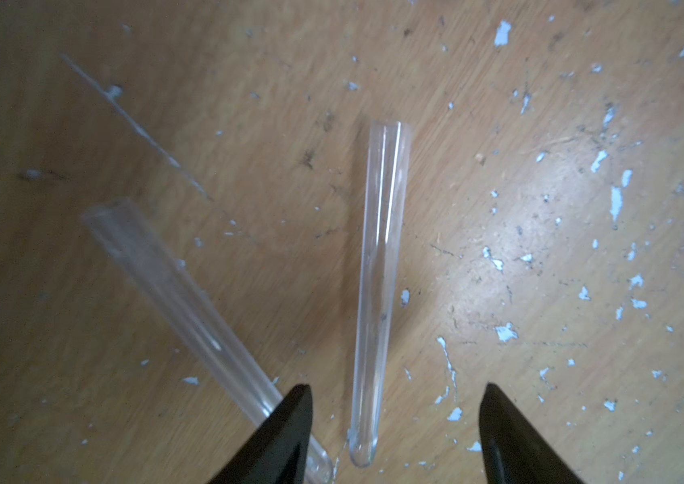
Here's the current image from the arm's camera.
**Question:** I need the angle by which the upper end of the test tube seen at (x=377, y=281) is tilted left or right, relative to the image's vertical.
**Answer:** Right by 5 deg

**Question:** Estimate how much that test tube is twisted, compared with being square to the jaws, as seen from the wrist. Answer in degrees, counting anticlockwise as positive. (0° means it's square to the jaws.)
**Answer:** -6

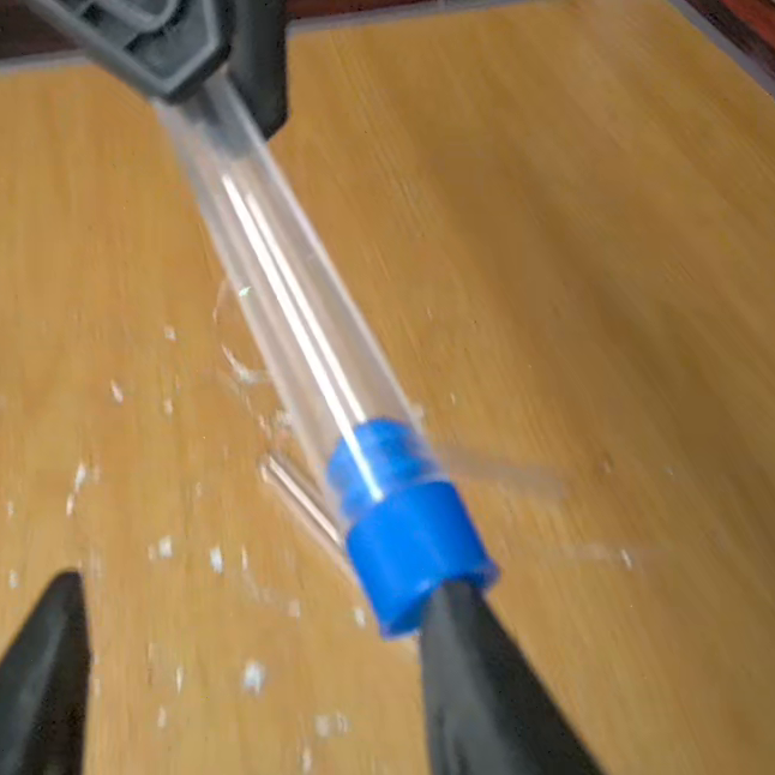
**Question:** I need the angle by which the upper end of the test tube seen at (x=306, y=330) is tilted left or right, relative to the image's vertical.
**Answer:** Left by 26 deg

